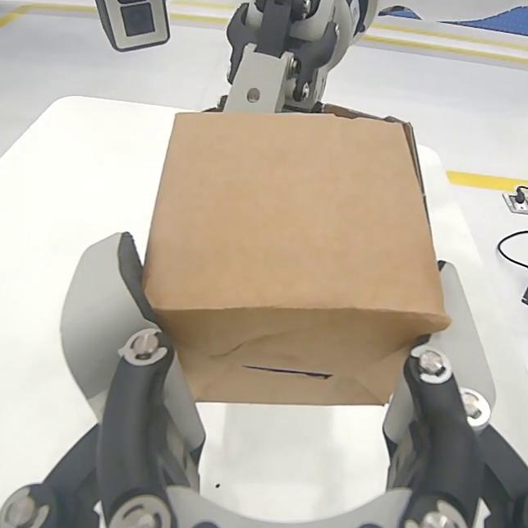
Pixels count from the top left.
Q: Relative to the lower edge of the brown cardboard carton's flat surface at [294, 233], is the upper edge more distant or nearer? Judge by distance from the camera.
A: more distant
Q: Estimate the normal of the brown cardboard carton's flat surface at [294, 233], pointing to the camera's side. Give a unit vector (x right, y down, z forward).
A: x=-0.02, y=-0.48, z=-0.88
